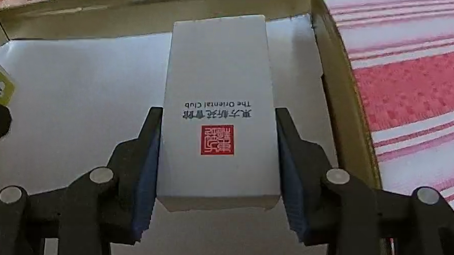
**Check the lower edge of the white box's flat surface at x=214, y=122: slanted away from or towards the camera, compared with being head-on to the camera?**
towards

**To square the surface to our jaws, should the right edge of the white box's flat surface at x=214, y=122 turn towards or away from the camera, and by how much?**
turn it 5° away from the camera

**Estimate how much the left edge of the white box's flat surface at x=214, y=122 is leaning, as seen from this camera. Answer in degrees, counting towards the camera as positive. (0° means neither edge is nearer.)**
-5

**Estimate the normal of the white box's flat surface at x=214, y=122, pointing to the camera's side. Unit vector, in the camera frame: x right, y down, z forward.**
(-0.05, -0.36, -0.93)

